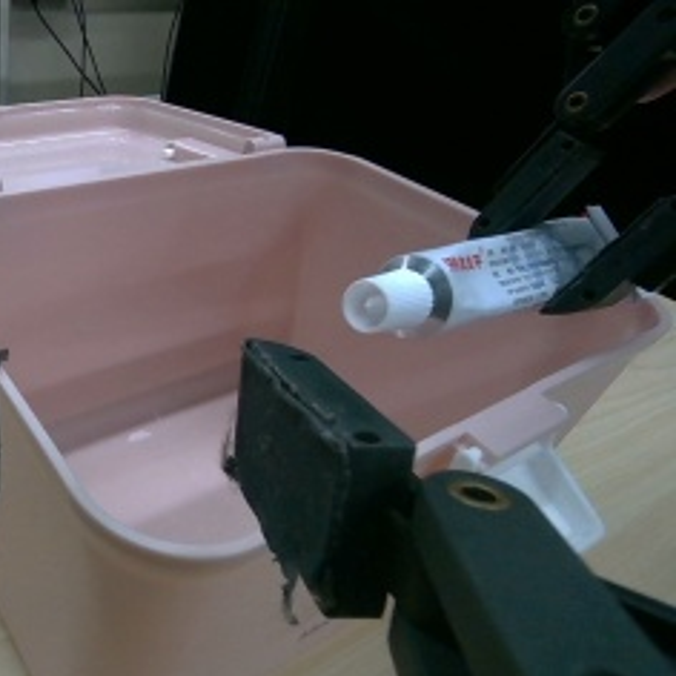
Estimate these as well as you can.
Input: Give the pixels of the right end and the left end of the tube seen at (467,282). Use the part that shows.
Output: (618,241) and (344,315)
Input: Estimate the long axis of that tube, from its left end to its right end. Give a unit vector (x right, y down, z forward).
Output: x=0.60, y=-0.19, z=0.77
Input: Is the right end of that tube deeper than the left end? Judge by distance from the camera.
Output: Yes.
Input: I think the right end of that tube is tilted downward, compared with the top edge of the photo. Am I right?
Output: No.
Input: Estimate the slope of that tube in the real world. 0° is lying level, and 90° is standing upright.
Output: 3°.
